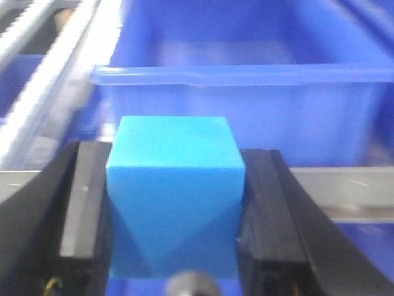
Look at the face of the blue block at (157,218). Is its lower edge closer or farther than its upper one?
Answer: farther
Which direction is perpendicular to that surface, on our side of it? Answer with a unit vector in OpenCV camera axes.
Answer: [0.10, 0.53, -0.84]
